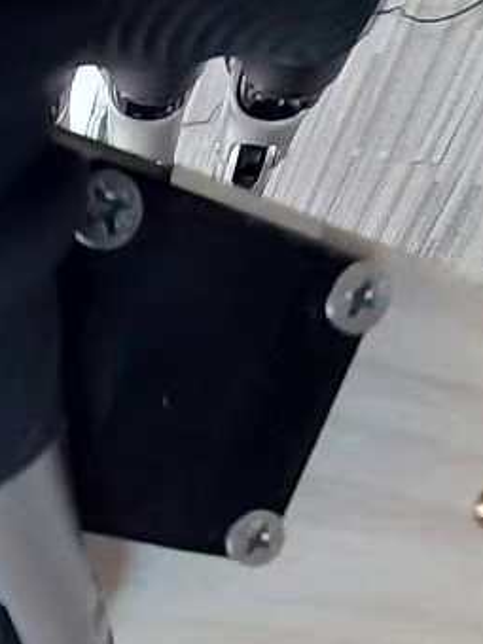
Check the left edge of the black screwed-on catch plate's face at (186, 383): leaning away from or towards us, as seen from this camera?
Towards us
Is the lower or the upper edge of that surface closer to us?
The upper edge
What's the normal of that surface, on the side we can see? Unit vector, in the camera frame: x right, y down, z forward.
(0.43, 0.29, -0.86)
